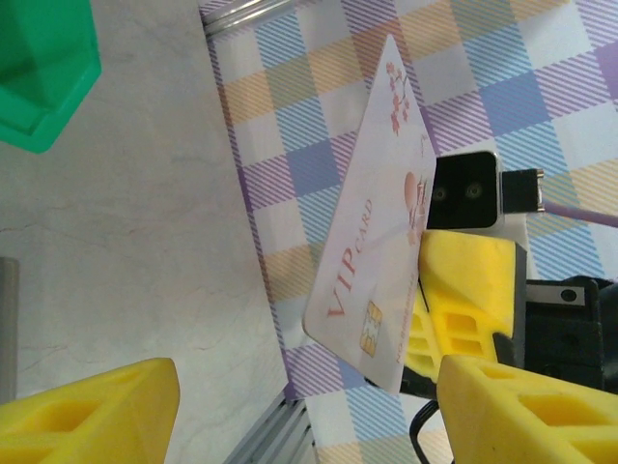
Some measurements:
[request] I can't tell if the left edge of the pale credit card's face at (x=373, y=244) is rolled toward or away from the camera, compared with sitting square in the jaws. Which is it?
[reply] Toward the camera.
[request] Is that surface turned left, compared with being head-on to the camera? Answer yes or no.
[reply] No.
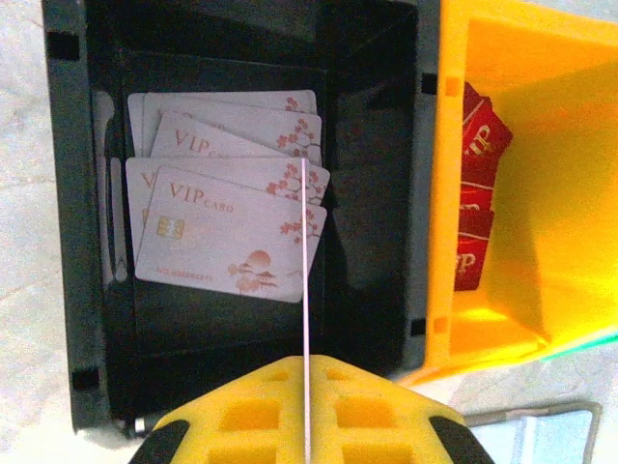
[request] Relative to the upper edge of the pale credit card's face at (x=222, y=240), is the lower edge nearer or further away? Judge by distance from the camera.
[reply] Further away.
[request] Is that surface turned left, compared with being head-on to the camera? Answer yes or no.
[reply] No.
